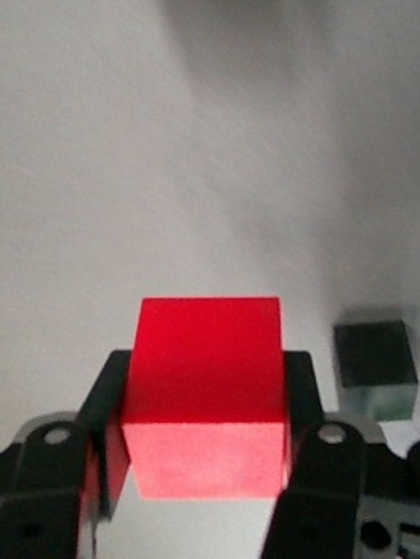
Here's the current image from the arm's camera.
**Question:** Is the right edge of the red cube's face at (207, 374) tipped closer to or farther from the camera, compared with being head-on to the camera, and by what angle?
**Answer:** 6 deg closer

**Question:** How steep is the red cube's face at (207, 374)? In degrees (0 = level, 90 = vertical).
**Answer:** 85 deg

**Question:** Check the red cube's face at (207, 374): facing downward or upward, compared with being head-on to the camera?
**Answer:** Up

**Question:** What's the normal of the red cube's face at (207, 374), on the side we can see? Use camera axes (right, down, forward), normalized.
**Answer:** [-0.08, -0.59, -0.81]

